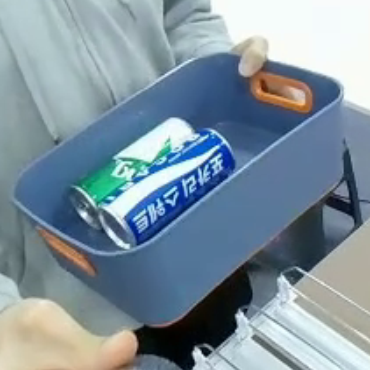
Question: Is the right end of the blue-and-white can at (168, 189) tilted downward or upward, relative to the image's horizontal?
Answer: Upward.

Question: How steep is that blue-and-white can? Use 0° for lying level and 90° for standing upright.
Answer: 0 deg.

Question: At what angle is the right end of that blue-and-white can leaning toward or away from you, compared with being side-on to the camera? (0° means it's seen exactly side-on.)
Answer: 24 deg away from me.

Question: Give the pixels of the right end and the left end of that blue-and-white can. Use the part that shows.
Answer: (228, 144) and (109, 236)

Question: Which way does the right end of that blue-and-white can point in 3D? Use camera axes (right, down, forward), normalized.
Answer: (0.71, -0.56, 0.42)

